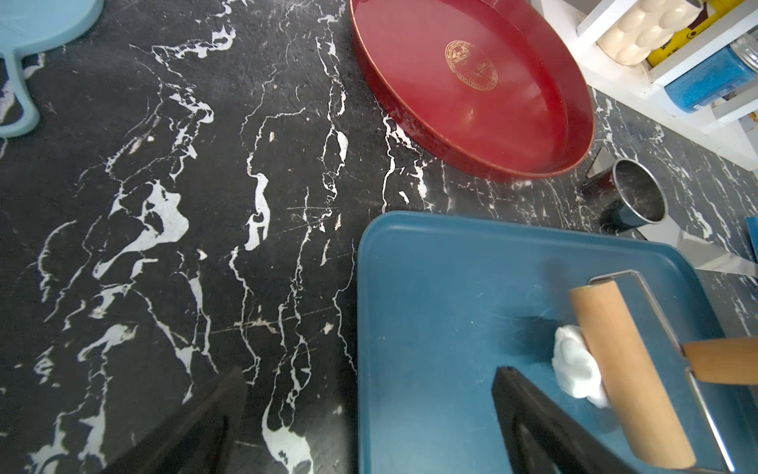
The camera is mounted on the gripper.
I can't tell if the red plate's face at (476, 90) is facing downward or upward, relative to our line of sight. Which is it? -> up
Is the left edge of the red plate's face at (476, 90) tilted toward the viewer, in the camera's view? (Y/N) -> Y
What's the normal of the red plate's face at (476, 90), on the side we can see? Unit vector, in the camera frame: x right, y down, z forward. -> (0.33, -0.33, -0.88)
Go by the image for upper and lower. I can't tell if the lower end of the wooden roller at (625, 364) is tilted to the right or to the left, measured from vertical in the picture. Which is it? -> right
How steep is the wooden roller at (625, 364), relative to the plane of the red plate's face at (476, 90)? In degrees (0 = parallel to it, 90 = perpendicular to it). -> 2 degrees
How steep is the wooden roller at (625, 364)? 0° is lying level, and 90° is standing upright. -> 2 degrees
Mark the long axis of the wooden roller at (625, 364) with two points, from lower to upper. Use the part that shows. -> (672, 468) and (589, 285)
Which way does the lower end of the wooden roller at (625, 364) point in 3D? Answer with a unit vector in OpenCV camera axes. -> (0.20, 0.93, -0.32)
